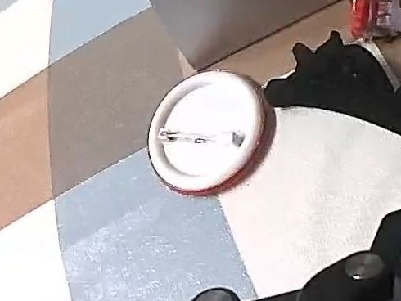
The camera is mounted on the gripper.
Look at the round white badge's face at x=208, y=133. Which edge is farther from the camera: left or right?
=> left
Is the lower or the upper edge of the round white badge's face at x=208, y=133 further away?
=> upper
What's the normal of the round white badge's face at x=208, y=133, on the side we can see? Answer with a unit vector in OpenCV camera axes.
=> [-0.46, -0.45, -0.77]
